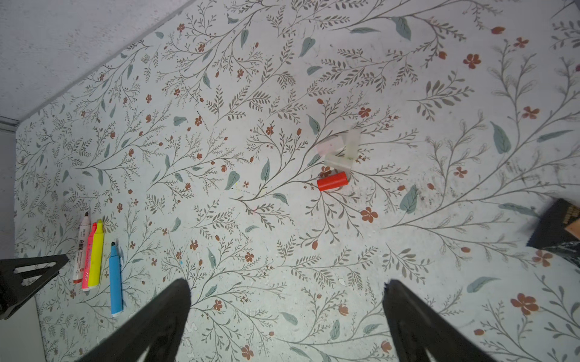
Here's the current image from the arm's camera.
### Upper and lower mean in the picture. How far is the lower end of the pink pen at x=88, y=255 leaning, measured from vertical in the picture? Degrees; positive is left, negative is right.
8

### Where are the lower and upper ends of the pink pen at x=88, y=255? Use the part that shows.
x=83, y=290 and x=93, y=222

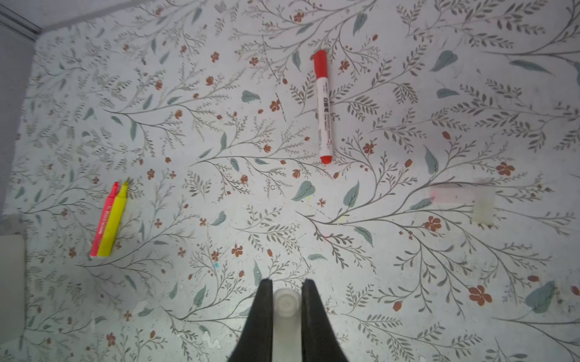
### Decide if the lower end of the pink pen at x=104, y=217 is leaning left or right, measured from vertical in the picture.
Left.

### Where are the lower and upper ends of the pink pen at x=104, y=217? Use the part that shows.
x=91, y=257 and x=116, y=182

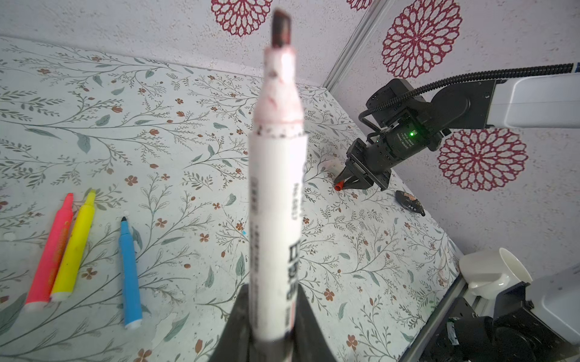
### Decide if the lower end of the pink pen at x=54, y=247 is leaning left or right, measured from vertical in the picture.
Left.

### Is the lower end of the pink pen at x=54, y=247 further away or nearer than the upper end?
Nearer.

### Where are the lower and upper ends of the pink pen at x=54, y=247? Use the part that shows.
x=35, y=310 and x=71, y=193

